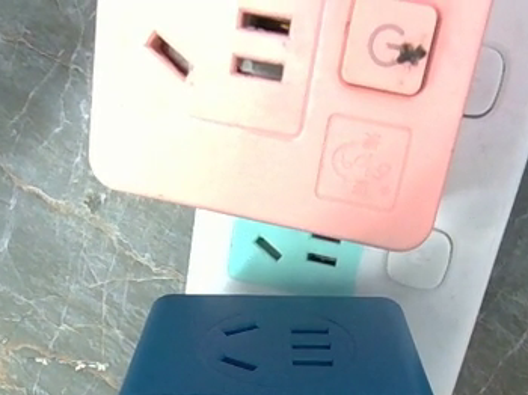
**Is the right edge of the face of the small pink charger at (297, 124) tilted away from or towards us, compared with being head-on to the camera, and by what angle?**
8 degrees towards

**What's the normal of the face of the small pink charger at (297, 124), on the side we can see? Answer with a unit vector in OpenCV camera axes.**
(-0.18, 0.17, -0.97)

